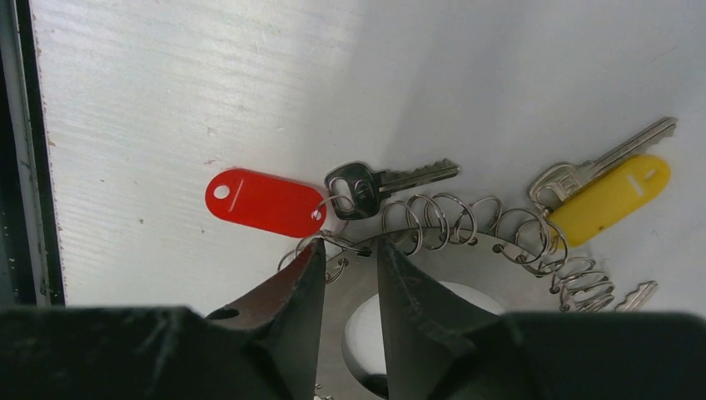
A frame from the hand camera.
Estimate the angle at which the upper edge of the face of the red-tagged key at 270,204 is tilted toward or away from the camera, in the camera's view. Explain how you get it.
Normal (right, down, forward): (-0.09, 0.41, -0.91)
Result: Toward by 26°.
